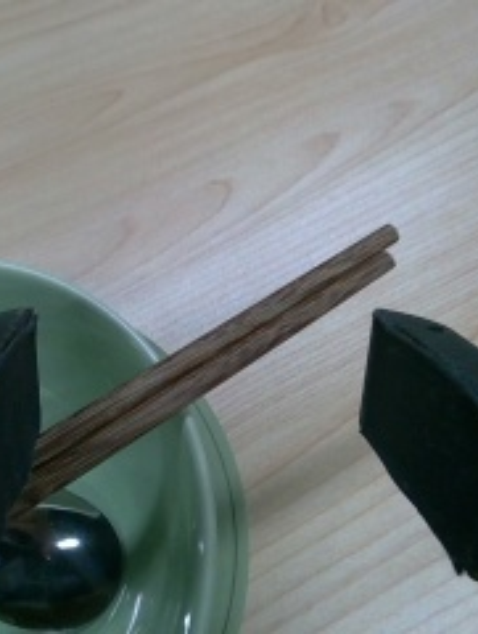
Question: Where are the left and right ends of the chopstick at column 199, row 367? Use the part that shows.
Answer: column 1, row 491 and column 401, row 240

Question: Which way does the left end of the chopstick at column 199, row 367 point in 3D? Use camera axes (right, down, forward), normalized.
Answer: [-0.80, 0.50, -0.32]

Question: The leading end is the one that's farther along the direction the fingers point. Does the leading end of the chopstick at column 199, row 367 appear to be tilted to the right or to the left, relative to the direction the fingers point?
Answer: to the right

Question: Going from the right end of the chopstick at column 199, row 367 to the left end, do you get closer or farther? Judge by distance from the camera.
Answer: closer

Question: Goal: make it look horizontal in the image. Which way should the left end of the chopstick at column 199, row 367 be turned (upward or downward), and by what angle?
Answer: turn it upward by 32°

